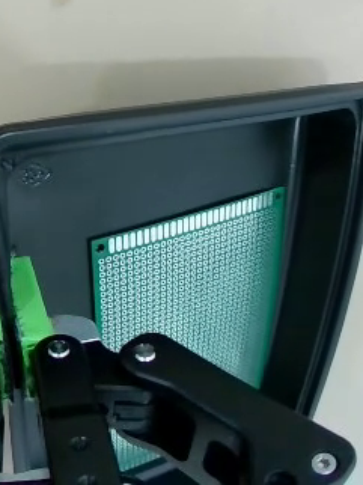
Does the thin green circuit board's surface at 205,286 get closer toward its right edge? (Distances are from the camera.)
nope
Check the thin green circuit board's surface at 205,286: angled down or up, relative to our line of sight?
down
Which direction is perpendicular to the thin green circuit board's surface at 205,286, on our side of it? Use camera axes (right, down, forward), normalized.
x=0.47, y=0.42, z=-0.77
